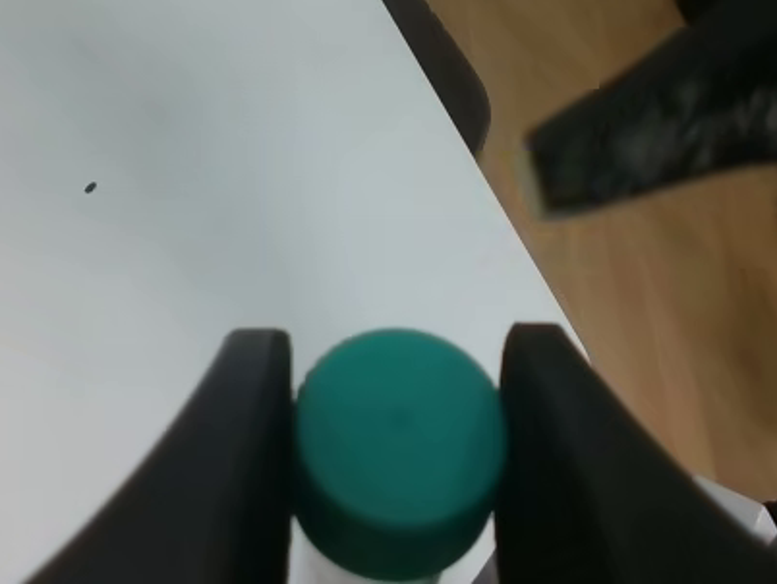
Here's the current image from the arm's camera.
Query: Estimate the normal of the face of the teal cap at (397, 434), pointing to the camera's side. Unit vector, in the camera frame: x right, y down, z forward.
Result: [0.11, -0.55, -0.82]
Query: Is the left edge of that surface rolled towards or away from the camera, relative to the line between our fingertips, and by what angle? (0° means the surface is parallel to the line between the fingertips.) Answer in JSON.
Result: {"direction": "towards", "degrees": 6}
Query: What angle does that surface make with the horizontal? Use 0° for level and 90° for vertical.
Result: 41°
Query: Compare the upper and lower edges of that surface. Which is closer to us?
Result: The lower edge
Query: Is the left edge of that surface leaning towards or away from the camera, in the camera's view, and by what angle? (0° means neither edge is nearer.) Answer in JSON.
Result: {"direction": "towards", "degrees": 8}
